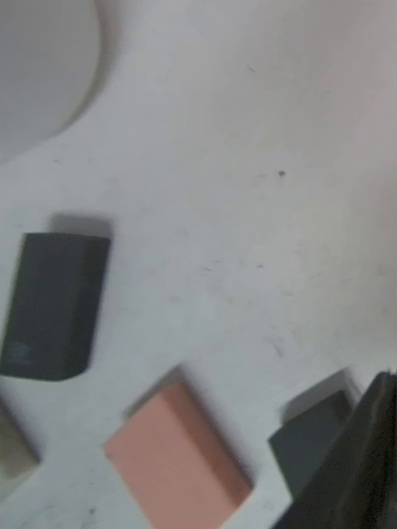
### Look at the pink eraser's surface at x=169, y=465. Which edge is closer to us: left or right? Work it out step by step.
Normal (right, down, forward): (-0.56, 0.08, -0.82)
Result: Right.

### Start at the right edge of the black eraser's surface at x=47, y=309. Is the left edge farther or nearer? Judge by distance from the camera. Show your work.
Normal (right, down, forward): (-0.53, 0.06, -0.85)
Result: Farther.

